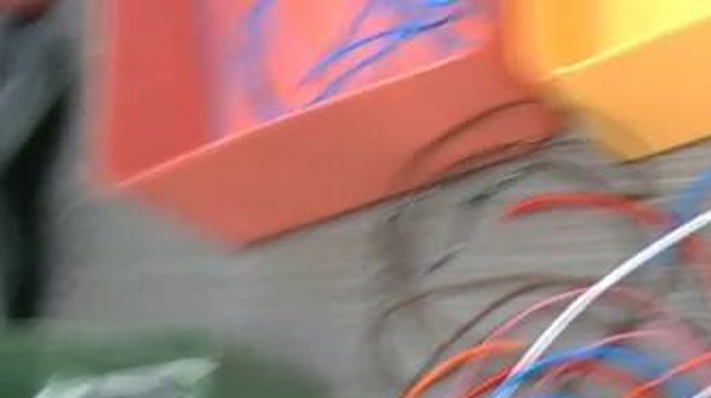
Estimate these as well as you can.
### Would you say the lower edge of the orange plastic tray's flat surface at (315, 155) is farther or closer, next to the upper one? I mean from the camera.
Farther

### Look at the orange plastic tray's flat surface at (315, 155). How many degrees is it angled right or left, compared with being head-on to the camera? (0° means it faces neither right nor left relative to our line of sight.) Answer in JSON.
{"direction": "left", "degrees": 4}

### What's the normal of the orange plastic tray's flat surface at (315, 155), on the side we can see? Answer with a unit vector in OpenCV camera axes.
x=-0.02, y=0.85, z=-0.53

